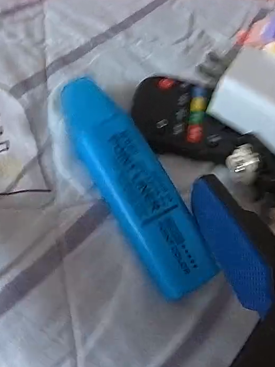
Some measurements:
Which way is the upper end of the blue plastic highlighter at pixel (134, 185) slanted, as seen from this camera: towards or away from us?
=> Away from us
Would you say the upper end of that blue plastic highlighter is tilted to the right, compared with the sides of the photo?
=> Nope
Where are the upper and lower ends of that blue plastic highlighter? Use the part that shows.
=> (70, 82) and (196, 288)
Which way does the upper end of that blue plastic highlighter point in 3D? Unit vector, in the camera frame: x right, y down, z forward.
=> [-0.51, -0.83, 0.23]
